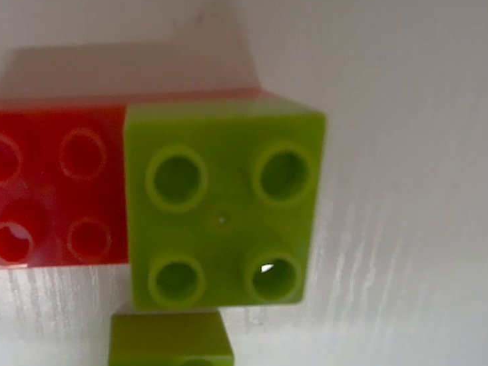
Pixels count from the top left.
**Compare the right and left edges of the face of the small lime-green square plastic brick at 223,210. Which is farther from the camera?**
Right.

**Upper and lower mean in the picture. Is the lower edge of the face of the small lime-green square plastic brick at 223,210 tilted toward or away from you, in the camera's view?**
Away.

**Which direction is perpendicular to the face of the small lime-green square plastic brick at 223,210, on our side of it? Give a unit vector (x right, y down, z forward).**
x=0.23, y=0.22, z=-0.95

